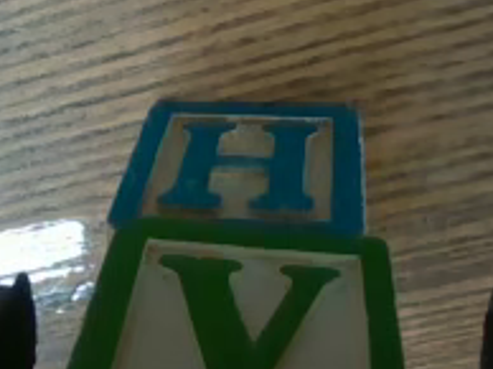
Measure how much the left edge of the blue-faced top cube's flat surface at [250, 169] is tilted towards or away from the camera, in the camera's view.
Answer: 2° away from the camera
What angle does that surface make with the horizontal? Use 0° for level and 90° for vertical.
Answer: 88°
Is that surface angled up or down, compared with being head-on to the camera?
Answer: up
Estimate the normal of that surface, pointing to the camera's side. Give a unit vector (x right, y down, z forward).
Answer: [-0.02, -0.84, -0.53]
